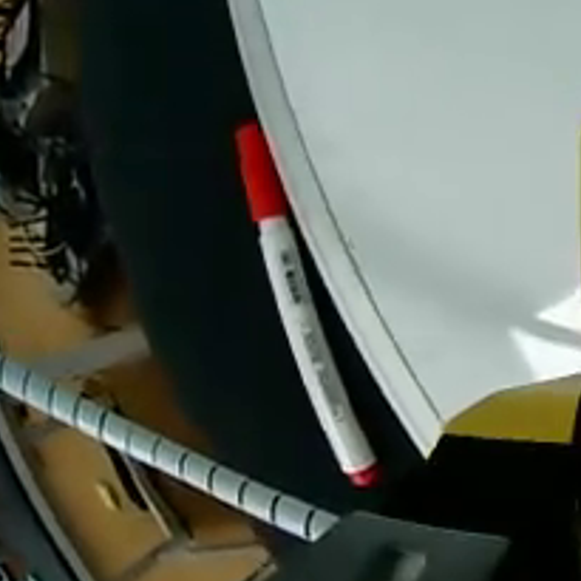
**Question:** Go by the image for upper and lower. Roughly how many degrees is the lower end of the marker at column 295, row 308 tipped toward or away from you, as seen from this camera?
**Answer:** away by 4°

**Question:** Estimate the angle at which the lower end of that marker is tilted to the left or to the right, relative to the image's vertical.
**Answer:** right by 18°

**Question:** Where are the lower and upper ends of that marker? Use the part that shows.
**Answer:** column 369, row 485 and column 251, row 122

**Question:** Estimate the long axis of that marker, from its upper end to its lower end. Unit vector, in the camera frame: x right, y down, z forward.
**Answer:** (0.29, 0.96, 0.03)

